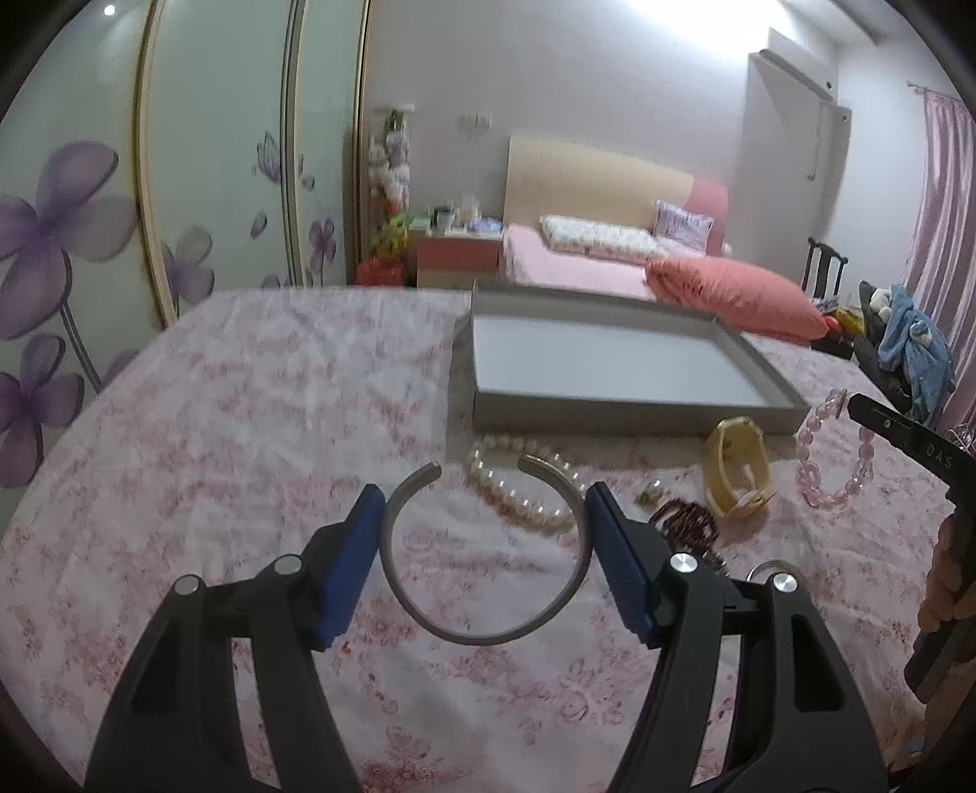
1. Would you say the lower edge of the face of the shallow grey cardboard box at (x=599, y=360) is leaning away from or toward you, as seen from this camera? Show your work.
Normal (right, down, forward): (0.08, -0.78, -0.62)
Result: toward
